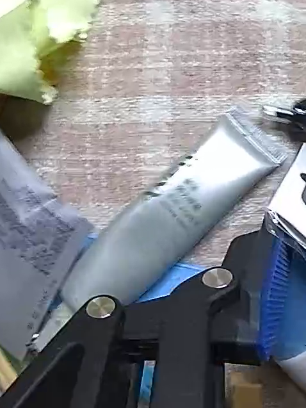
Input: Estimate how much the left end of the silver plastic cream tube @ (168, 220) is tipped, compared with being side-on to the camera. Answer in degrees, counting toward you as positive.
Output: 2
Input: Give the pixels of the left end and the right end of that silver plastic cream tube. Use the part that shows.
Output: (72, 309) and (268, 130)
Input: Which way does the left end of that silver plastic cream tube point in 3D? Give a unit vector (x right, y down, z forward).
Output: x=-0.75, y=0.66, z=-0.03
